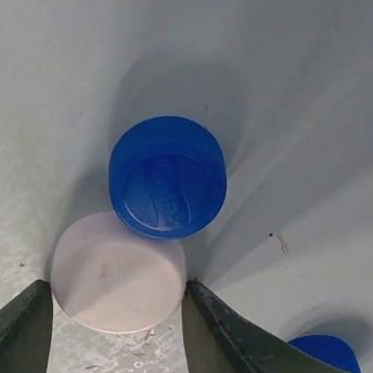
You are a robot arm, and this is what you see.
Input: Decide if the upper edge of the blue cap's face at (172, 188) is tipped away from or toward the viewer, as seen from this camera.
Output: Toward
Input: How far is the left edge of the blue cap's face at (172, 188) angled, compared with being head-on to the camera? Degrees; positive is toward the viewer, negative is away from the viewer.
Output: 9
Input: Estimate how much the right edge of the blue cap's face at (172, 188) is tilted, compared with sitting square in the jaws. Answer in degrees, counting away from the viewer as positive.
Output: 3
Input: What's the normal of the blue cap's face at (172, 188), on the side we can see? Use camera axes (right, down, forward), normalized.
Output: (0.17, 0.32, -0.93)
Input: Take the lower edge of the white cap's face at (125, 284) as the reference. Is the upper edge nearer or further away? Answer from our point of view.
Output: Nearer
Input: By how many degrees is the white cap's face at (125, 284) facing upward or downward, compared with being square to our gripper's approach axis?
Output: 24 degrees up
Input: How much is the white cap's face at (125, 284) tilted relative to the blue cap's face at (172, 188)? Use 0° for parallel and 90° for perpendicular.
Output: 4 degrees
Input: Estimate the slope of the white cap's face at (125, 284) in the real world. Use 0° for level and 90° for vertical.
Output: 10 degrees
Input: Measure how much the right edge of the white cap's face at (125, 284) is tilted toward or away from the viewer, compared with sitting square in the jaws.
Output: 1 degree toward
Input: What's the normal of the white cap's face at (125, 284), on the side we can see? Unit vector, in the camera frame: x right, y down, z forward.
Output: (0.11, 0.35, -0.93)
